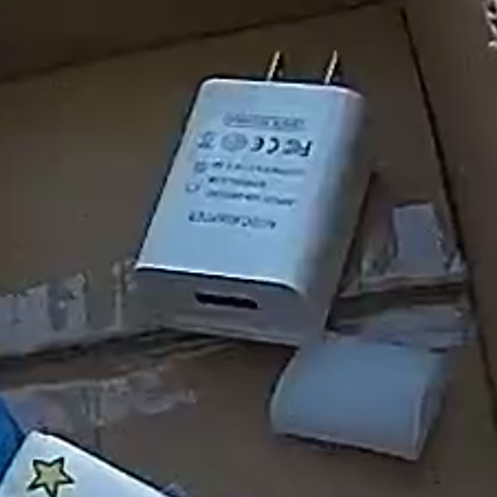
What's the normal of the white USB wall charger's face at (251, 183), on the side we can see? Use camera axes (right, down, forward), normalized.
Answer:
x=-0.23, y=-0.53, z=-0.82
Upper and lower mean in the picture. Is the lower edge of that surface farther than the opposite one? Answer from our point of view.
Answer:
Nope.
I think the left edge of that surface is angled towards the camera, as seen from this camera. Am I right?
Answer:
Nope.
